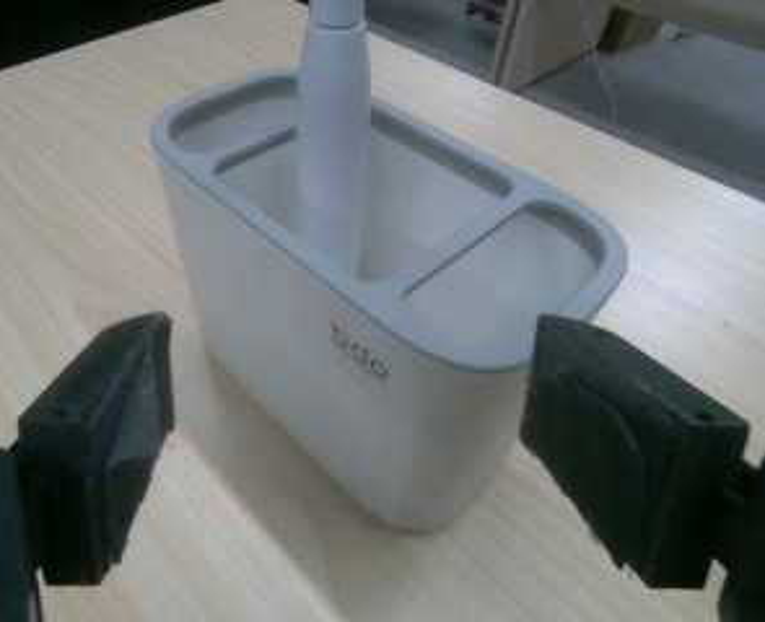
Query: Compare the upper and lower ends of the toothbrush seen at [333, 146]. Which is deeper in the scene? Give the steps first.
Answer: Ends: upper [338, 0]; lower [329, 275]
Axis, lower to upper (right, down, forward): [0.09, -0.72, -0.69]
Result: Lower.
